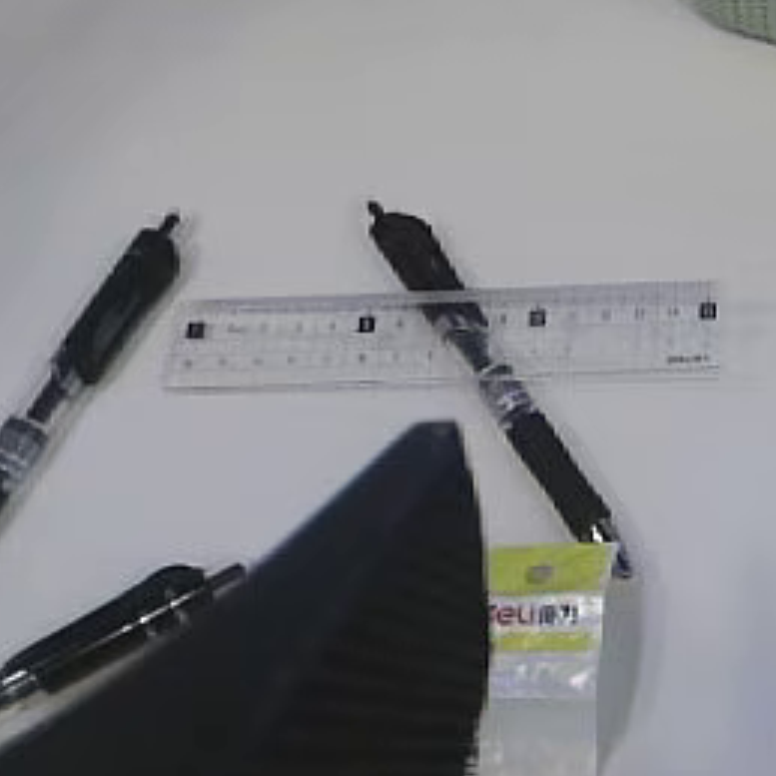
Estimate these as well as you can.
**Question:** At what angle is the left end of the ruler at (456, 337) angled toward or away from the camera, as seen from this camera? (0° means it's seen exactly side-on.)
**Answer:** 8° away

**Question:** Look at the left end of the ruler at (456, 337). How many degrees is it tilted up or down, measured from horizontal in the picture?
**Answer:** 4° down

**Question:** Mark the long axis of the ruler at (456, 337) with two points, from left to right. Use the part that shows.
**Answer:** (166, 356) and (718, 320)

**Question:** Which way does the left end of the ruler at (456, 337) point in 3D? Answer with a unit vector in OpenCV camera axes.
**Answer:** (-0.98, 0.04, 0.17)

